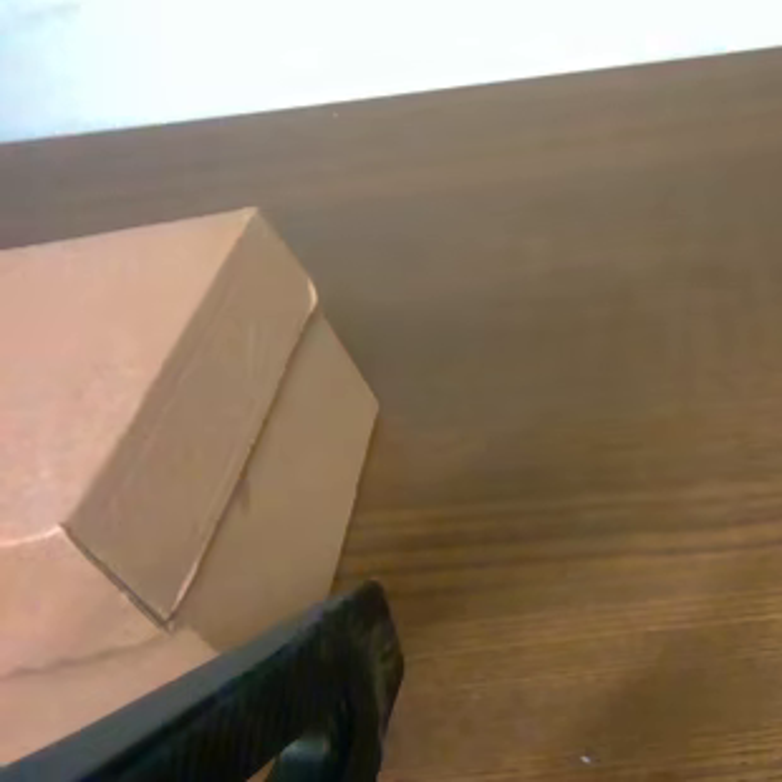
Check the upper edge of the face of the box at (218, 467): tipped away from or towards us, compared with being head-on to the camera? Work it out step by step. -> Normal (right, down, forward): (0.91, -0.16, -0.39)
Result: Away from us.
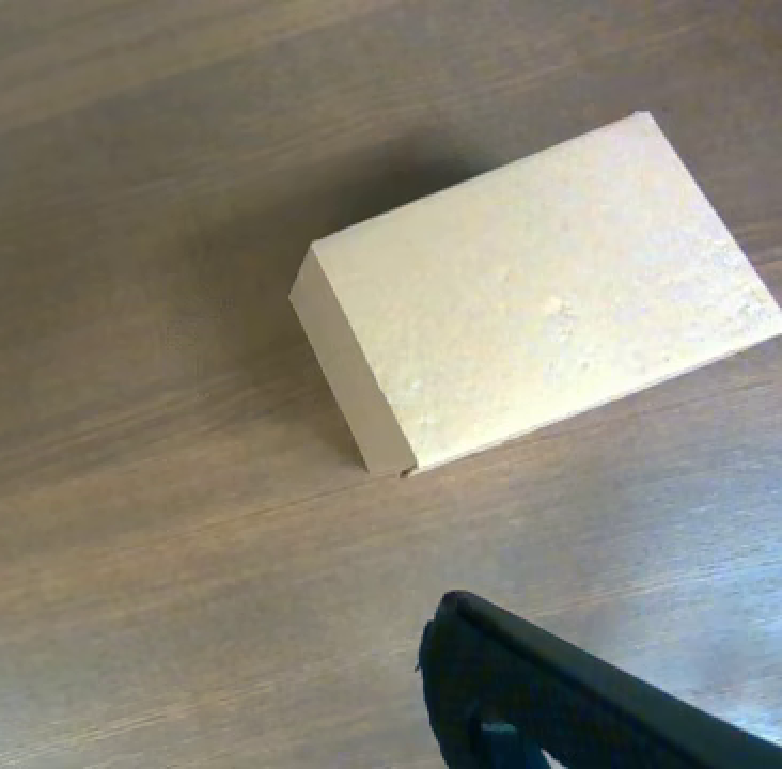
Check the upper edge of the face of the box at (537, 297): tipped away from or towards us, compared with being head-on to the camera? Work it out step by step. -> Normal (right, down, forward): (0.22, -0.23, -0.95)
Result: Away from us.
